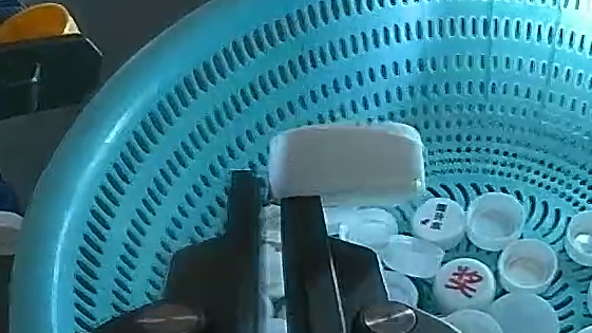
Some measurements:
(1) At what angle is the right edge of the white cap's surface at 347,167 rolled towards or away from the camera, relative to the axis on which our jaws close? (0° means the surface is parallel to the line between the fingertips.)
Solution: 4 deg towards the camera.
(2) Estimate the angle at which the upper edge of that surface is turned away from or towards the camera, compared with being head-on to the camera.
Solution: 17 deg away from the camera.
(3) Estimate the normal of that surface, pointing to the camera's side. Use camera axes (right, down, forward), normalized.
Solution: (-0.01, -0.29, -0.96)
